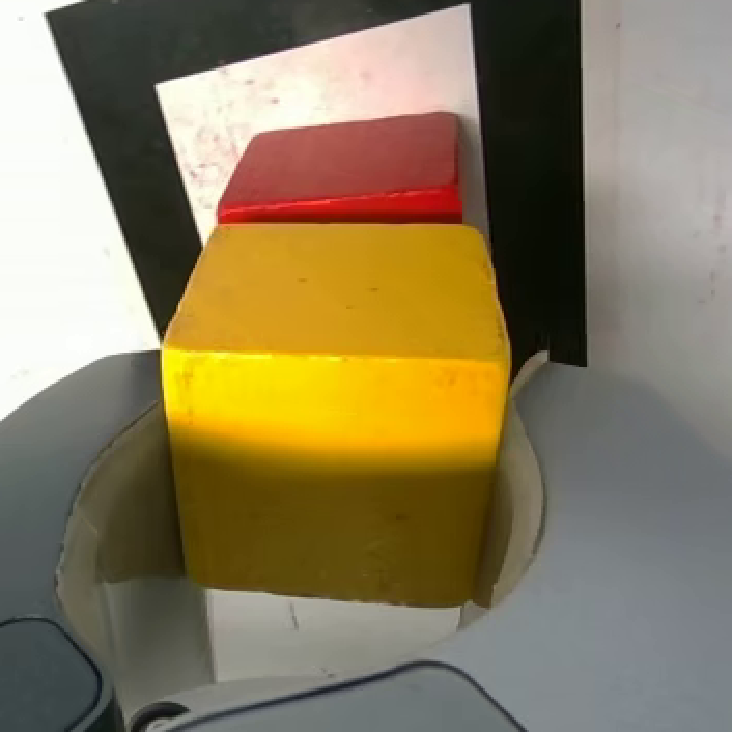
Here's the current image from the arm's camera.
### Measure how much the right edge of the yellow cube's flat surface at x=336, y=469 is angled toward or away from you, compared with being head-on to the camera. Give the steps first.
Normal (right, down, forward): [-0.03, 0.45, -0.89]
Result: toward by 4 degrees

